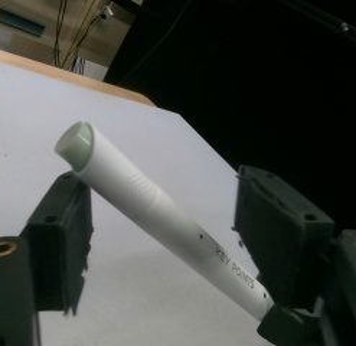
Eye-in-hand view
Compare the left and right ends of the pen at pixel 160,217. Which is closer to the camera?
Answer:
left
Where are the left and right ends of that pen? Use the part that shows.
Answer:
64,133 and 268,311
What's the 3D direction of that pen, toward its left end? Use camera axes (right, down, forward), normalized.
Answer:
[-0.57, -0.60, -0.56]
